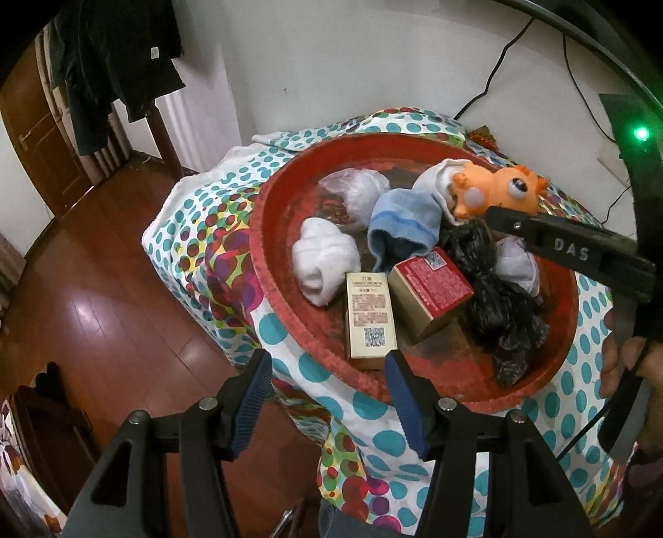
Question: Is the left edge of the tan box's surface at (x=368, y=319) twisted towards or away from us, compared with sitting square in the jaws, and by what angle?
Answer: away from us by 1 deg

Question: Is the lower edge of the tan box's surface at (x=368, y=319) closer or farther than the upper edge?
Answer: closer

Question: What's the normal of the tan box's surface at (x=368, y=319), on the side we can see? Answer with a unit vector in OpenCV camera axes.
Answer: x=0.01, y=-0.58, z=-0.81

